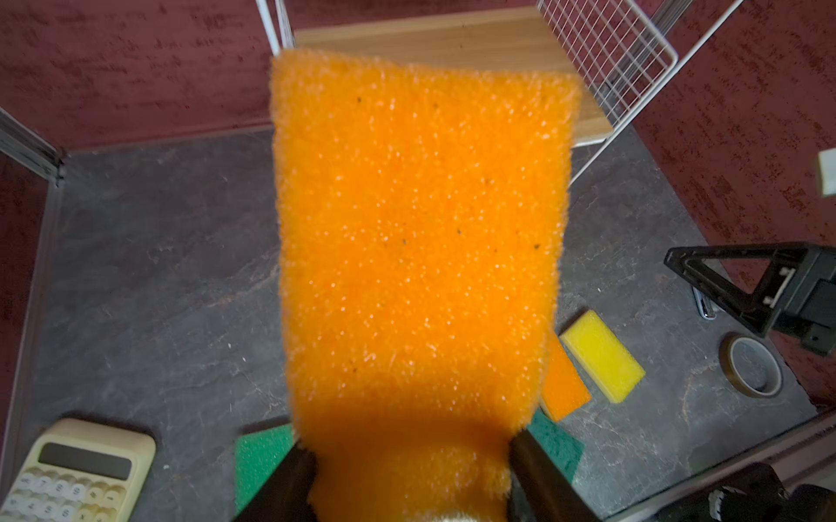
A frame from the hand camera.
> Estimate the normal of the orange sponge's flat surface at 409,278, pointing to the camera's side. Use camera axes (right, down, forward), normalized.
(0.08, 0.17, -0.98)
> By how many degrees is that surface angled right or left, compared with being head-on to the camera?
3 degrees right.
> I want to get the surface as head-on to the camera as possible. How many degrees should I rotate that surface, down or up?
Turn it 13 degrees up.
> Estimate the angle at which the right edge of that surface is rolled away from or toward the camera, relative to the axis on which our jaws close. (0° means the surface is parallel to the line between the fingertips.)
3 degrees away.
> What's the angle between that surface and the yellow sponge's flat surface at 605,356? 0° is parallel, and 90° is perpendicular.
32 degrees.
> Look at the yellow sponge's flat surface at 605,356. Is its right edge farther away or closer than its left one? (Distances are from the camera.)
Farther away.
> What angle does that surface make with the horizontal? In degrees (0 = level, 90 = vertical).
2 degrees.
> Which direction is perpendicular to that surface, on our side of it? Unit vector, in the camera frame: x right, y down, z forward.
(0.08, -0.38, -0.92)
